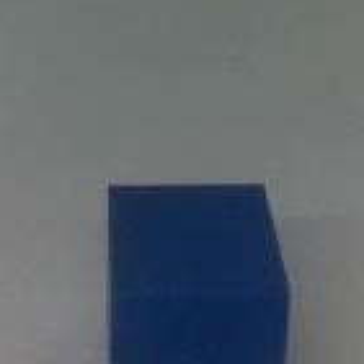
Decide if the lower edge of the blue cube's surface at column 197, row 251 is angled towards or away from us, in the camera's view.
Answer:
Towards
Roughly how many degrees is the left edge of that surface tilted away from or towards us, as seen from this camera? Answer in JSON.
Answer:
{"direction": "towards", "degrees": 2}
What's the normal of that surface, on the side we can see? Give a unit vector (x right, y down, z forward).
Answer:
(0.02, -0.79, -0.62)
